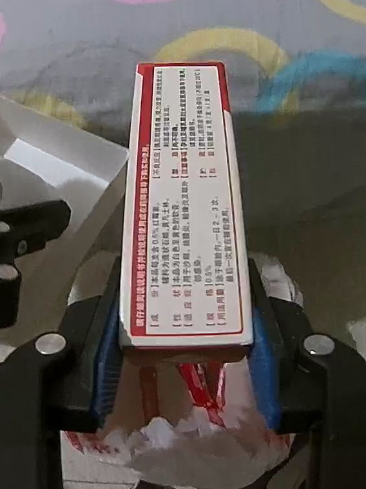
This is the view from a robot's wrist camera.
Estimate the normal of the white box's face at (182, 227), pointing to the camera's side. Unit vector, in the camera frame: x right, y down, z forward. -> [0.02, -0.41, -0.91]
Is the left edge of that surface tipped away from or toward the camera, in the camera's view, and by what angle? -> 1 degree toward
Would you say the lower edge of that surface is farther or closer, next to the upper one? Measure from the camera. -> Closer
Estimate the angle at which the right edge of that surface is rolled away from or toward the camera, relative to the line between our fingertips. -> 1 degree away
